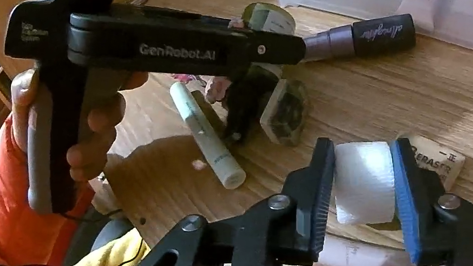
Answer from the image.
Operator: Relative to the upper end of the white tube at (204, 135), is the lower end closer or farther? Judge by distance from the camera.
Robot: Closer.
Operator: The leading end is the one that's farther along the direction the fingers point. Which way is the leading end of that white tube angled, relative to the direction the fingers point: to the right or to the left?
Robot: Left.
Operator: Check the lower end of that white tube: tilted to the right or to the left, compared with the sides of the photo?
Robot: Right.
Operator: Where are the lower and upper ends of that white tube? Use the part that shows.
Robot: (239, 186) and (174, 83)
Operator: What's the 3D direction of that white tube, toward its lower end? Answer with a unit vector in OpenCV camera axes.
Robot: (0.47, 0.59, -0.66)
